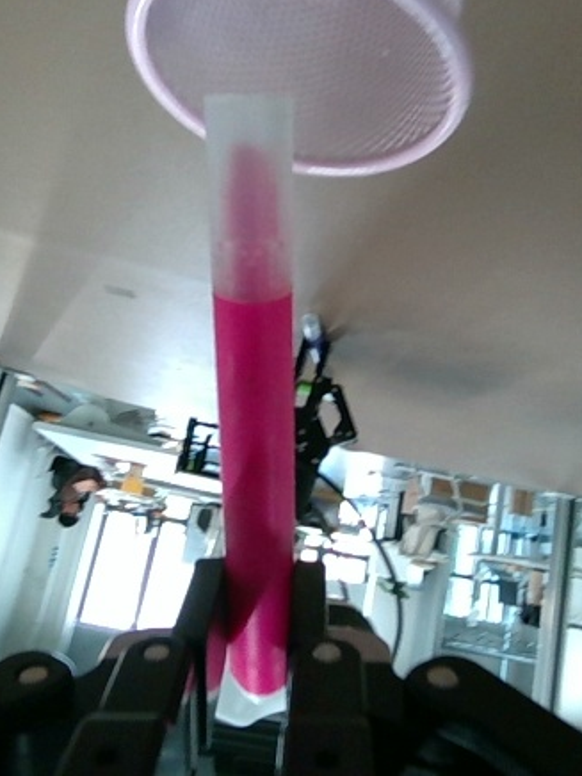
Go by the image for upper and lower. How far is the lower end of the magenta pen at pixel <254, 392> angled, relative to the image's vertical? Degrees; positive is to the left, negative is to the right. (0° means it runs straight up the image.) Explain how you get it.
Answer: Ends: lower <261, 703>; upper <249, 95>
Result: -1
